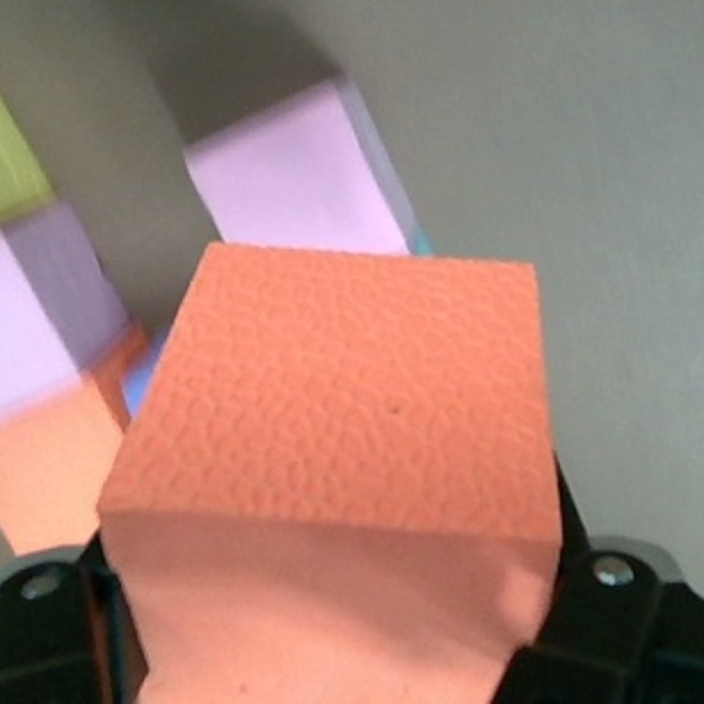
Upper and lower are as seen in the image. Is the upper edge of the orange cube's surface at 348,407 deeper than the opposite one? Yes.
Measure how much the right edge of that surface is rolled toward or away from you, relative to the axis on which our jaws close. 3° away from me.
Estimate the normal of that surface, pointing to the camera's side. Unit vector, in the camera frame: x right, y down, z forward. (0.01, -0.74, -0.67)
